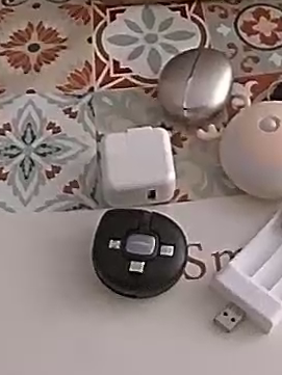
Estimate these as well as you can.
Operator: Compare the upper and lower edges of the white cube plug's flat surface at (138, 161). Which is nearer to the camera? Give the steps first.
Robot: Normal (right, down, forward): x=-0.04, y=-0.47, z=-0.88
Result: Lower
